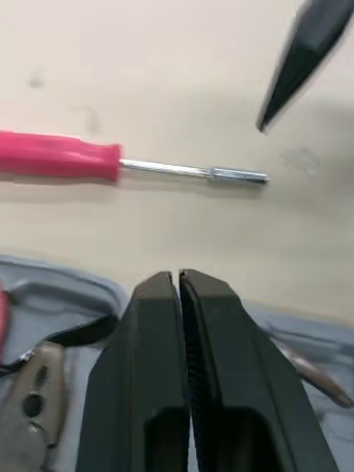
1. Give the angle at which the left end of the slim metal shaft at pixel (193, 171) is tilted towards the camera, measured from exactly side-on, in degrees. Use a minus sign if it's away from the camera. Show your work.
Ends: left (120, 163); right (268, 179)
Axis, right to left (right, down, forward): (-0.99, -0.11, -0.06)
Result: 5
